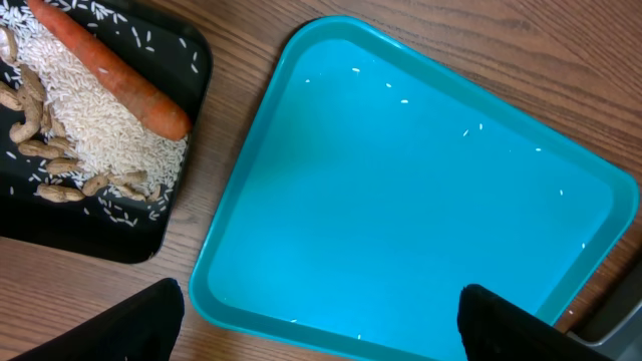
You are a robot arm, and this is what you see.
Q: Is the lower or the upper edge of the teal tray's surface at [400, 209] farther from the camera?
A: Lower.
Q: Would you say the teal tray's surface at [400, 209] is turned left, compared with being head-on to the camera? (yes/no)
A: No.
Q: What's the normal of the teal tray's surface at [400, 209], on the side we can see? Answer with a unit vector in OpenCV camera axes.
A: [0.15, 0.32, -0.94]
